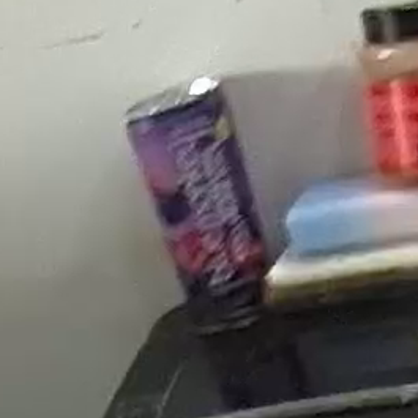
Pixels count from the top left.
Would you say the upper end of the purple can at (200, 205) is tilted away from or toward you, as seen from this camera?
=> toward
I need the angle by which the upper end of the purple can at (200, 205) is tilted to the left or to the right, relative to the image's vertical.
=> left by 20 deg
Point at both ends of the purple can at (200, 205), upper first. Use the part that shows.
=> (160, 91) and (242, 319)
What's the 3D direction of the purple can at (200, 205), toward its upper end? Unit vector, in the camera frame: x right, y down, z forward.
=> (-0.33, -0.90, -0.30)
